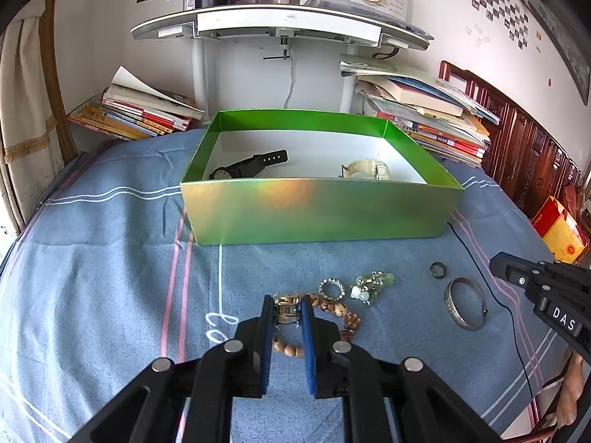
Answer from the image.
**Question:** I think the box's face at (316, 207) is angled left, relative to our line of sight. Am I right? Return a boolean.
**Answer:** false

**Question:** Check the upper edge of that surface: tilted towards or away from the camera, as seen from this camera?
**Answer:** towards

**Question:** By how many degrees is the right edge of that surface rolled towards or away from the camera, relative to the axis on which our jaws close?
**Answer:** away by 5°

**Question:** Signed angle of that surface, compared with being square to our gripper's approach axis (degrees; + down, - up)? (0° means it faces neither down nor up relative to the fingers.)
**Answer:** 33

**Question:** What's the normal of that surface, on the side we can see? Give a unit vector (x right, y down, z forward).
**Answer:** (0.12, 0.68, -0.72)

